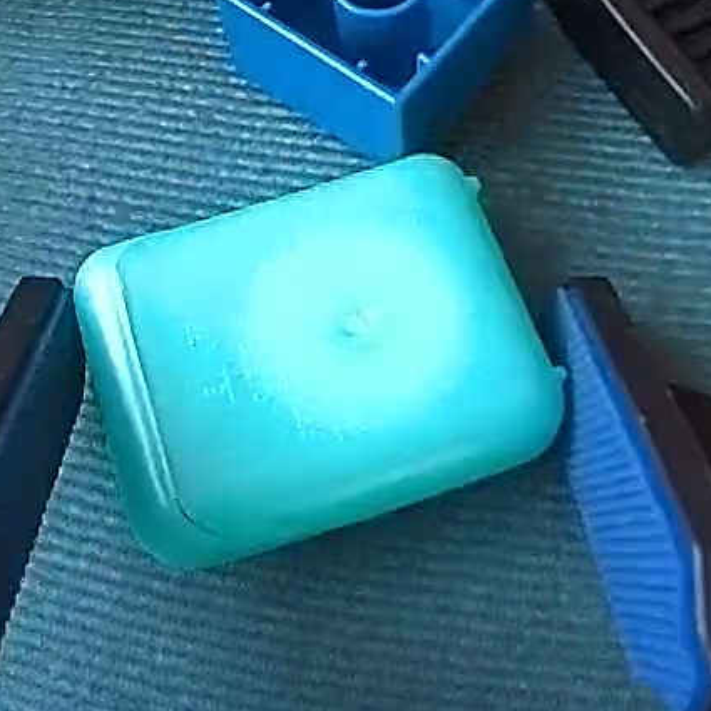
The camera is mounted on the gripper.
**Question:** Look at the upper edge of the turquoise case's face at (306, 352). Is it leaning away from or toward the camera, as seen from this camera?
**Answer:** away from the camera

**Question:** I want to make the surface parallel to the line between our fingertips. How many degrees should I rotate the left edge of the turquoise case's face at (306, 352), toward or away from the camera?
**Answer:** turn it toward the camera by 1 degree

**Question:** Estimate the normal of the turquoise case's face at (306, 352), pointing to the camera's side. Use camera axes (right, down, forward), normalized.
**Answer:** x=0.02, y=-0.28, z=-0.96

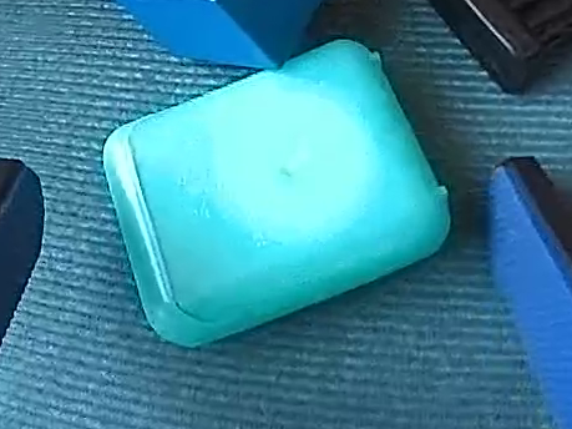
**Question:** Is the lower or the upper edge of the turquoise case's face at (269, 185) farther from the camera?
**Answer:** the upper edge

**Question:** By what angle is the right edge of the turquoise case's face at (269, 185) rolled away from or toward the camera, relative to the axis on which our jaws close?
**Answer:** toward the camera by 10 degrees

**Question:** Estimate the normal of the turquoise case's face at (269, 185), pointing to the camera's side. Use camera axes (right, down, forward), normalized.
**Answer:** x=-0.14, y=-0.26, z=-0.96

